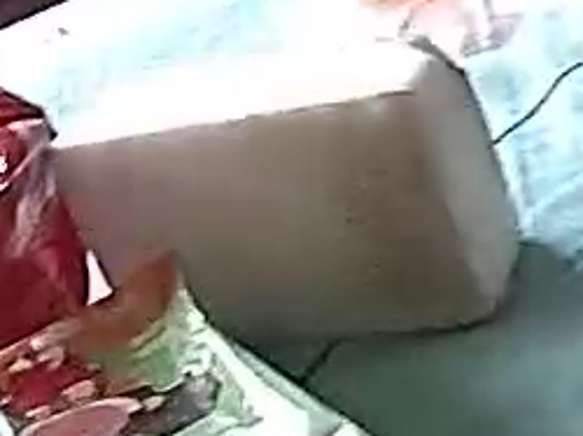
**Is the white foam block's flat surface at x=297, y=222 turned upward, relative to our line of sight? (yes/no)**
no

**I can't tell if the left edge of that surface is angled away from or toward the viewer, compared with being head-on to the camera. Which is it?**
away

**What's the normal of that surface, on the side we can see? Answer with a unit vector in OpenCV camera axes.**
x=-0.38, y=0.53, z=-0.76

